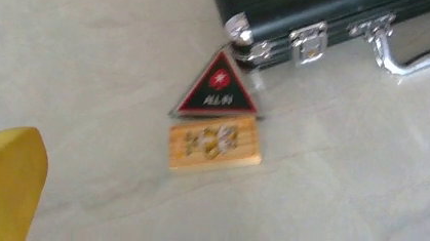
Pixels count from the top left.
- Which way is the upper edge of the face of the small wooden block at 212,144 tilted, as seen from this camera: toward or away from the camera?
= Away from the camera
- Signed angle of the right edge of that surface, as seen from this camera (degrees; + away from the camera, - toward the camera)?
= -13
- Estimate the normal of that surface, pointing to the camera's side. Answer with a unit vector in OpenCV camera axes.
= x=-0.21, y=-0.34, z=-0.92
